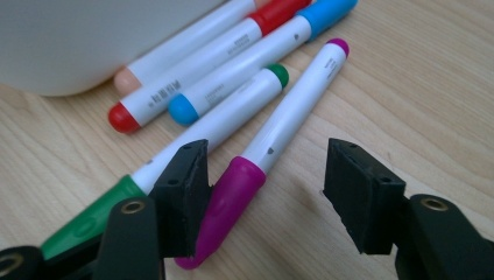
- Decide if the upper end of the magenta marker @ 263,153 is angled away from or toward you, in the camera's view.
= Away.
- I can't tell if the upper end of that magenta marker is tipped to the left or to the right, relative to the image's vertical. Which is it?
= Right.
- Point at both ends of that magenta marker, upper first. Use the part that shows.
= 342,40 and 182,268
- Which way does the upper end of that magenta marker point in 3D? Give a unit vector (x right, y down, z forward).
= [0.56, -0.75, 0.34]
